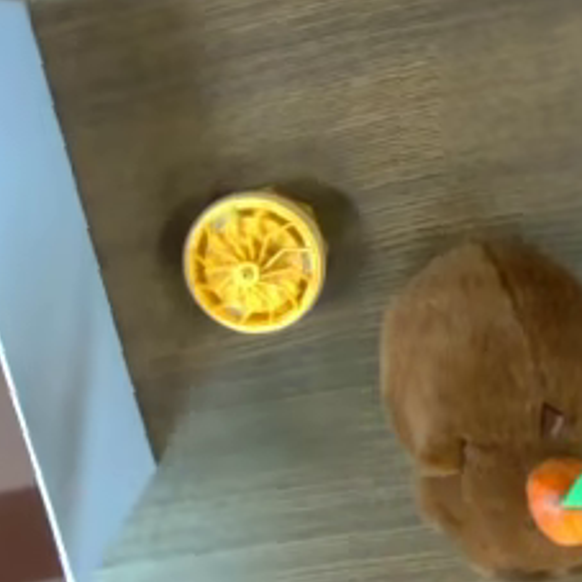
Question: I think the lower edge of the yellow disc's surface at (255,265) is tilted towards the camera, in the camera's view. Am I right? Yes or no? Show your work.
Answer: Normal (right, down, forward): (-0.12, 0.23, -0.97)
Result: No.

